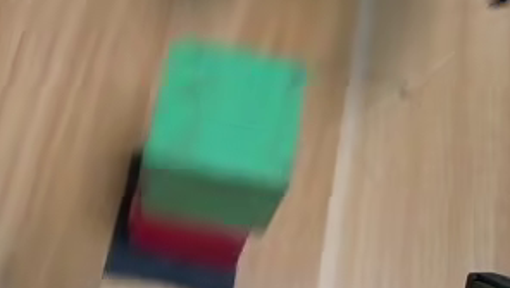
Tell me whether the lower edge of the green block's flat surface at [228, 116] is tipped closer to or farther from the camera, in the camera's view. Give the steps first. Normal (right, down, forward): x=0.19, y=-0.47, z=-0.86
Result: Closer
